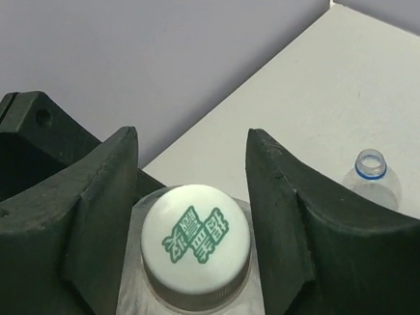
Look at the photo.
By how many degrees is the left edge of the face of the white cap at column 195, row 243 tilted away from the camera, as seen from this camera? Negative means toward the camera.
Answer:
2
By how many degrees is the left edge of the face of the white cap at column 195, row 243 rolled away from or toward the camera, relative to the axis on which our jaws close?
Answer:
1° away from the camera
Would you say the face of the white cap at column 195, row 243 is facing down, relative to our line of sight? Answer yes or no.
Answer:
no
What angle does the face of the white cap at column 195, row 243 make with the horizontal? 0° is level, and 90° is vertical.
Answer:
16°
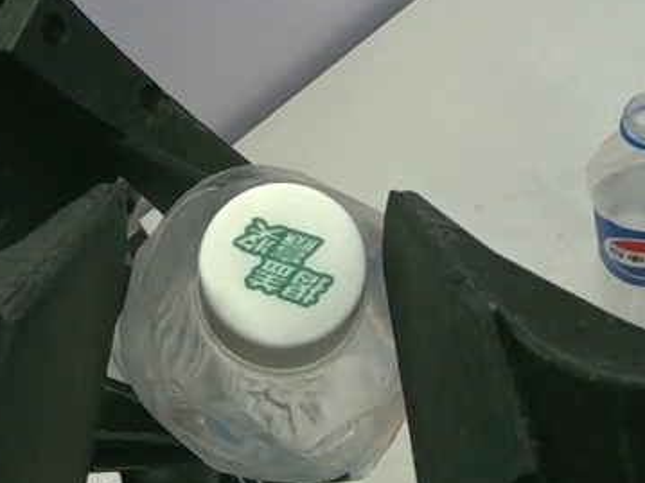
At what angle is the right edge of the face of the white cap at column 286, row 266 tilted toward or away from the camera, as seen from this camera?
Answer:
0°
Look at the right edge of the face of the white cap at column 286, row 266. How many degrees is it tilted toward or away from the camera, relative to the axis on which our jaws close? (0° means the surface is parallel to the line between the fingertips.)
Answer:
2° toward the camera
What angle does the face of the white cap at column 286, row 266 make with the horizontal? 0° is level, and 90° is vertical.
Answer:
23°
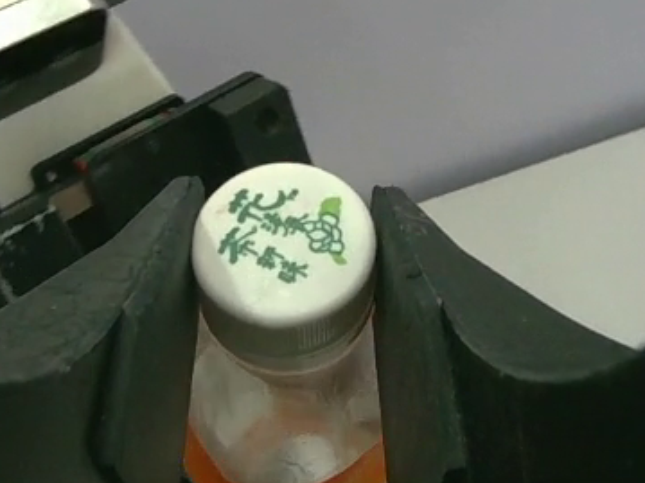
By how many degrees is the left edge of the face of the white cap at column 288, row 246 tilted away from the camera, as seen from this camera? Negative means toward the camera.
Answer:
4
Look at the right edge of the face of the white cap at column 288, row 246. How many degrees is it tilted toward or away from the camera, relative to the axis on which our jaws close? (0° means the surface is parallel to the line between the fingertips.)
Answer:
3° toward the camera
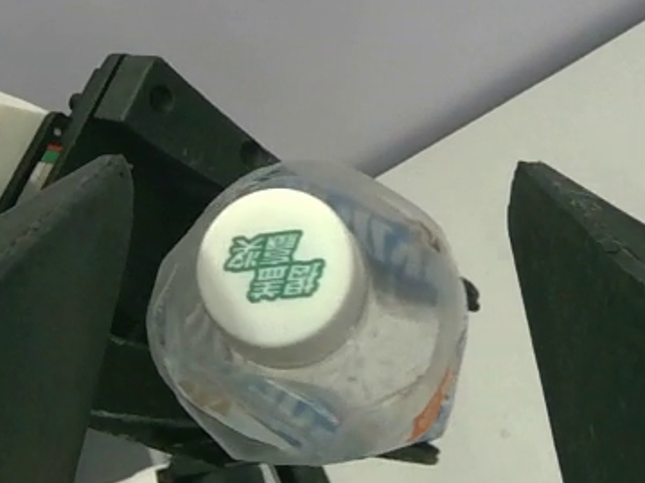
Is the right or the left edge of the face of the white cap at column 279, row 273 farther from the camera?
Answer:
the left edge
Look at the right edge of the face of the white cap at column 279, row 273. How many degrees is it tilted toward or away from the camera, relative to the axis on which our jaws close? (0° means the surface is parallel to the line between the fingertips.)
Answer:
5° toward the camera
